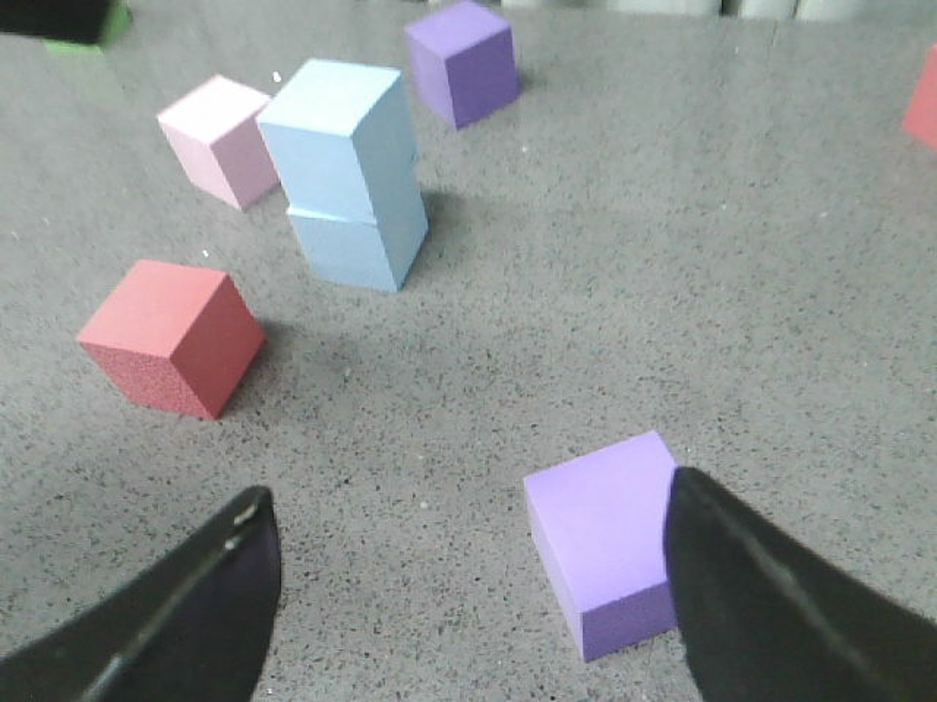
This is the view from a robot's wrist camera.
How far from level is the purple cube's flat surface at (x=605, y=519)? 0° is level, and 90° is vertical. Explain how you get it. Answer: Normal (right, down, forward): x=-0.13, y=-0.61, z=-0.78
Up: x=-0.13, y=-0.61, z=-0.78
Result: 0 degrees
